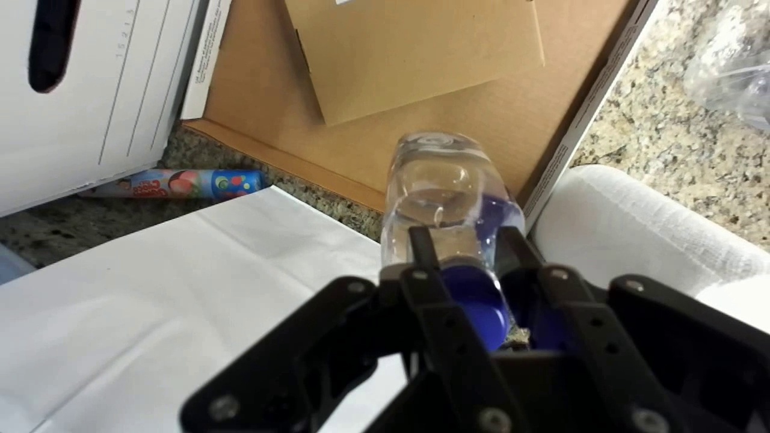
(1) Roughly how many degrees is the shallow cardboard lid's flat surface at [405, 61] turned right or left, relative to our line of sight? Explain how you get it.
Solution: Normal (right, down, forward): x=-0.24, y=0.37, z=-0.90
Result: 11 degrees left.
